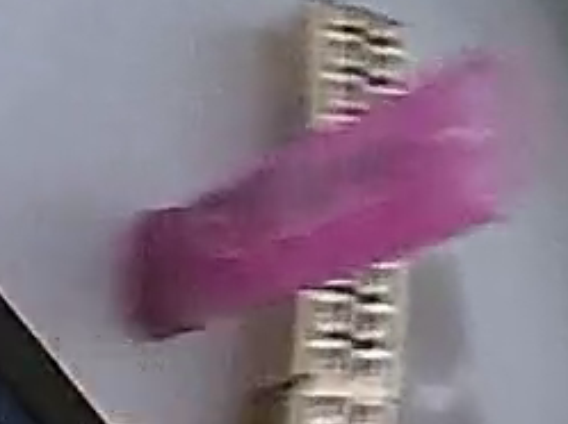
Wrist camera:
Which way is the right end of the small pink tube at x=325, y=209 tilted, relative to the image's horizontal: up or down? Up
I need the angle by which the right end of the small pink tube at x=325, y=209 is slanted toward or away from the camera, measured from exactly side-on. 51° toward
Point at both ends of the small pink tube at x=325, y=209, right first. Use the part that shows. x=516, y=111 and x=127, y=297
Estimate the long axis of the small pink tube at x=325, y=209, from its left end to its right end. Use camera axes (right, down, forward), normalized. (0.58, -0.24, -0.78)
